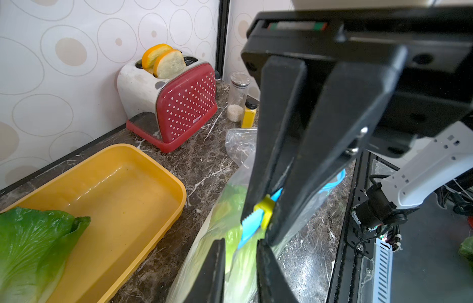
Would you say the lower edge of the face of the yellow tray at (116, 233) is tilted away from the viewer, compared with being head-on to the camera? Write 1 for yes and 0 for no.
0
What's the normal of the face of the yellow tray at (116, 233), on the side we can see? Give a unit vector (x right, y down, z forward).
x=0.16, y=-0.62, z=-0.77
